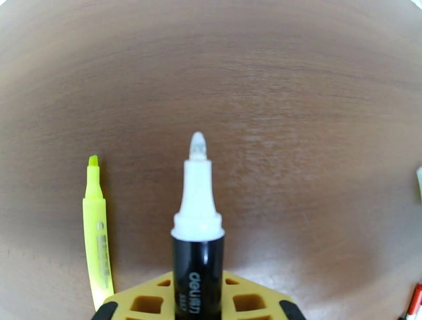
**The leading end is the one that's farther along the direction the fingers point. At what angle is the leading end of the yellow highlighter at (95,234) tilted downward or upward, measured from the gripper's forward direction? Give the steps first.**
Ends: upper (95,155); lower (105,310)
Axis, lower to upper (right, down, forward): (-0.03, -0.99, 0.16)
Fingers: (-0.05, -0.43, 0.90)
Result: Upward by 55 deg.

